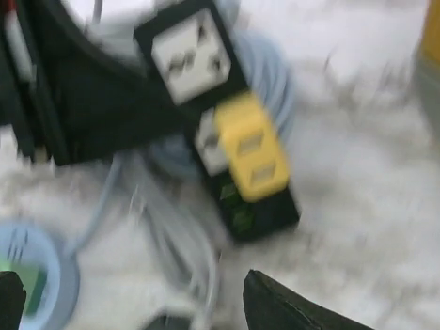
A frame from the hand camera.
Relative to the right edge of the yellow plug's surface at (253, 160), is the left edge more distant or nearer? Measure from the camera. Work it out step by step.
Normal (right, down, forward): x=0.15, y=0.19, z=-0.97
Result: Nearer.
